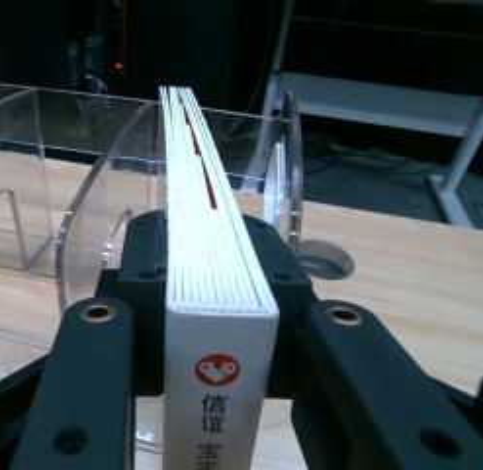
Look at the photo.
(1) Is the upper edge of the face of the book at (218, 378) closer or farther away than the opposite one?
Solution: Closer.
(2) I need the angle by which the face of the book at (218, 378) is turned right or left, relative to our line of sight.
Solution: Right by 9°.
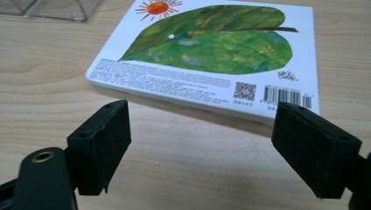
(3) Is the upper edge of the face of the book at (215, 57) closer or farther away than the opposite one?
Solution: Farther away.
